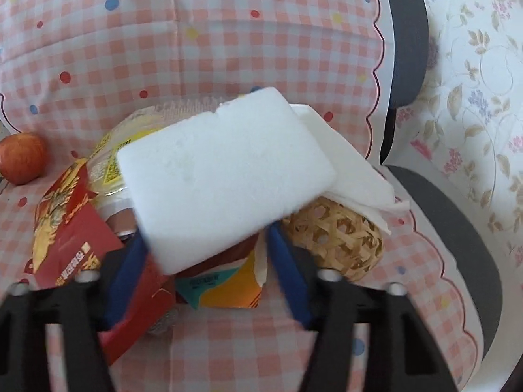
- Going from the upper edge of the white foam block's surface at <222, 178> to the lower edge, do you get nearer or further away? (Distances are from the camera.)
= Nearer
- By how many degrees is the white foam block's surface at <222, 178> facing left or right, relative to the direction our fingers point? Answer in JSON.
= {"direction": "left", "degrees": 4}
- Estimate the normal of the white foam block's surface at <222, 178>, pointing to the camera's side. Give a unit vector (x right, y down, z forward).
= (0.16, -0.21, -0.96)
